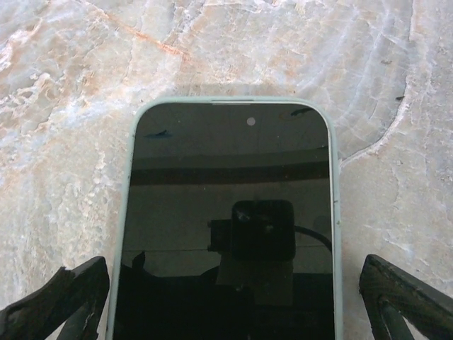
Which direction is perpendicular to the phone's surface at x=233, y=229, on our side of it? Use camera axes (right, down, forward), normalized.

x=-0.06, y=-0.22, z=-0.97

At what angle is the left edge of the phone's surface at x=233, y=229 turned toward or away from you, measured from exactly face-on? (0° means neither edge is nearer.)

Away from me by 2°.

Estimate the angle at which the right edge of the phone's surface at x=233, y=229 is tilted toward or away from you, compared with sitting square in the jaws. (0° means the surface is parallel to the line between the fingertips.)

Toward me by 2°.

